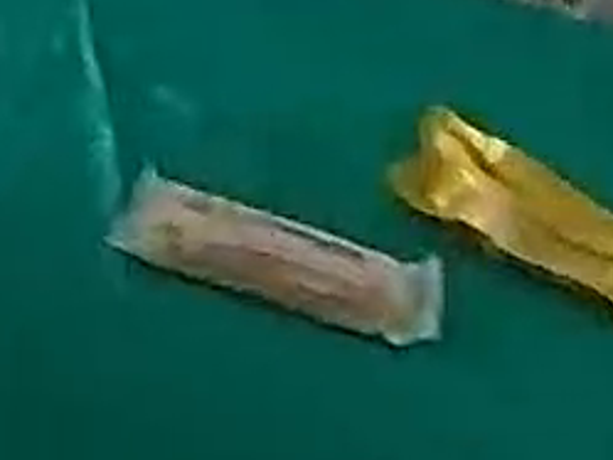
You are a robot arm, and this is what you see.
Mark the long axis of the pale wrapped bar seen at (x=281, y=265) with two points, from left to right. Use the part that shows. (x=114, y=212) and (x=445, y=322)
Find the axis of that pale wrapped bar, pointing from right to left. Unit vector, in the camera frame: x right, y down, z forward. (-0.95, -0.30, -0.11)
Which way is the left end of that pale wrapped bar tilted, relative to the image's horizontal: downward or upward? upward
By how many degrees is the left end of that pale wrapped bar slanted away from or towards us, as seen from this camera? towards us by 6°
